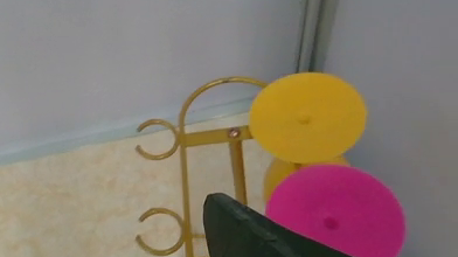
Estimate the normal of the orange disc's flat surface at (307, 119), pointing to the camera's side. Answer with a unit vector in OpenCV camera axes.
x=-0.13, y=-0.53, z=-0.84
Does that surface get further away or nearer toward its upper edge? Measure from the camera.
Further away.
